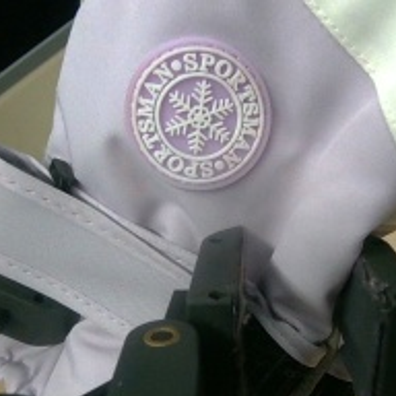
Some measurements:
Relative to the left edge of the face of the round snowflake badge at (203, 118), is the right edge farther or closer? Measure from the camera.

closer

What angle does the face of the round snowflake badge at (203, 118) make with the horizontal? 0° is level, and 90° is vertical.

53 degrees

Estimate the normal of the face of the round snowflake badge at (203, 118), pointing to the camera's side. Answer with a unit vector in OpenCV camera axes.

(-0.21, 0.25, -0.94)

